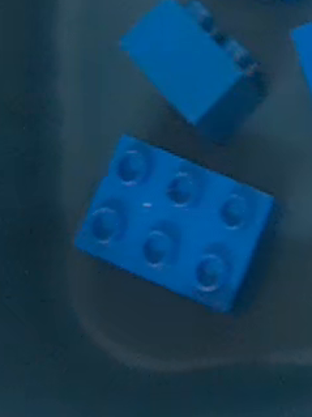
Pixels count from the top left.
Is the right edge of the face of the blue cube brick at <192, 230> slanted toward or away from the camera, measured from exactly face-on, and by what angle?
16 deg toward
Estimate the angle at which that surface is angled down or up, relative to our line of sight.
5 deg up
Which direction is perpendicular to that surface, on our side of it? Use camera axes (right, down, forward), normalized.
[-0.31, -0.11, -0.95]
